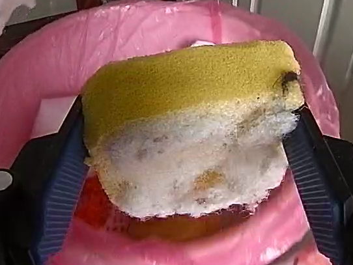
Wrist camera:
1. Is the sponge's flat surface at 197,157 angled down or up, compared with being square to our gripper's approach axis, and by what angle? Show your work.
Normal (right, down, forward): [0.11, 0.74, -0.67]
Fingers: [0.03, -0.54, 0.84]
Result: down by 15 degrees
